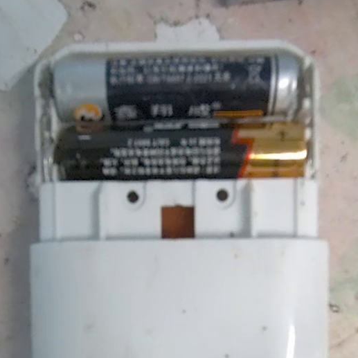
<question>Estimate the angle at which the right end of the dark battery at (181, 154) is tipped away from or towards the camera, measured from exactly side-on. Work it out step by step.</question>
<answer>Ends: right (308, 149); left (54, 160)
Axis, left to right (right, down, forward): (1.00, -0.04, -0.01)
Result: 0 degrees</answer>
